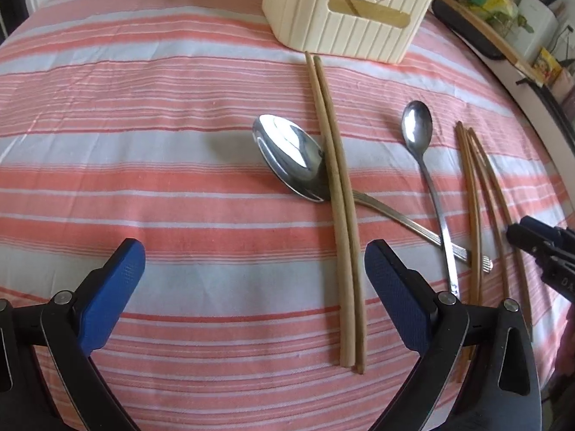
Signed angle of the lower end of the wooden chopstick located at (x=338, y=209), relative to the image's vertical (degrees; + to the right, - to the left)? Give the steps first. Ends: lower (x=349, y=367); upper (x=307, y=51)
Result: 7
